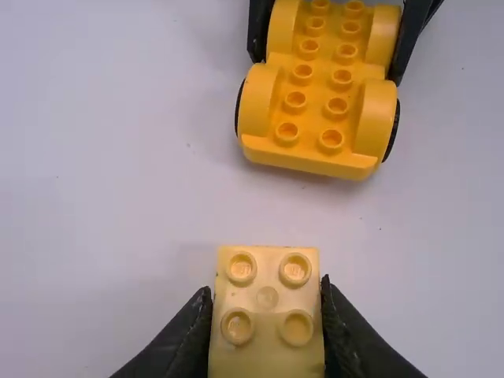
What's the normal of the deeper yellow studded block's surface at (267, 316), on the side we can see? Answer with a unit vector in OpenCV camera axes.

[-0.02, -0.43, -0.90]

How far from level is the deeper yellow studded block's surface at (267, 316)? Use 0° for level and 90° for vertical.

3°

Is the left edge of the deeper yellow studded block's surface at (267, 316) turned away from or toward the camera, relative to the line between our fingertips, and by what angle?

0°

